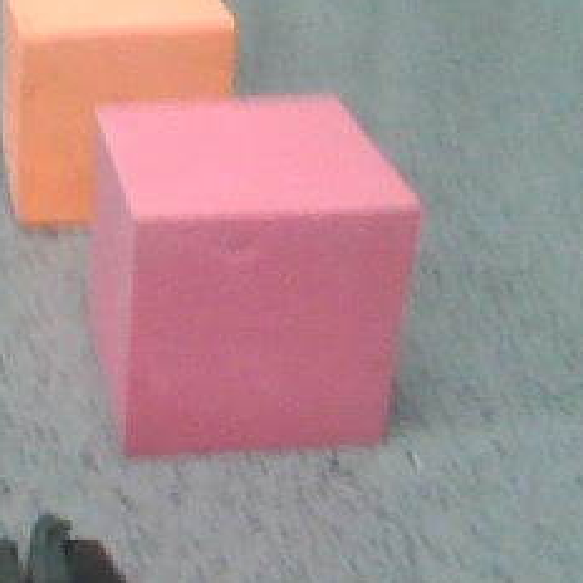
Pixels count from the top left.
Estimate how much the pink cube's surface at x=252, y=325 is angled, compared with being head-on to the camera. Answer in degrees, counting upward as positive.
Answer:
-32
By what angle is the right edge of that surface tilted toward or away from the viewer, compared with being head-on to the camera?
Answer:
13° away
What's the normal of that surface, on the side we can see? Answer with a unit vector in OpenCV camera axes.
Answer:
[0.22, 0.49, -0.84]
